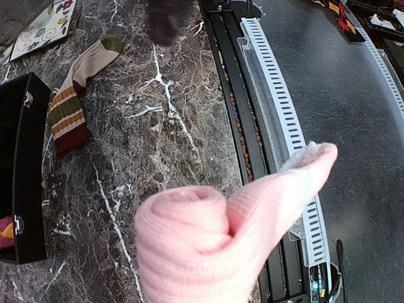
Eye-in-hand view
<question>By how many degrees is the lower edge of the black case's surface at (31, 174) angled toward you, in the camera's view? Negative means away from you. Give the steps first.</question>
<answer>Normal (right, down, forward): [0.99, -0.14, 0.07]
Result: 9</answer>
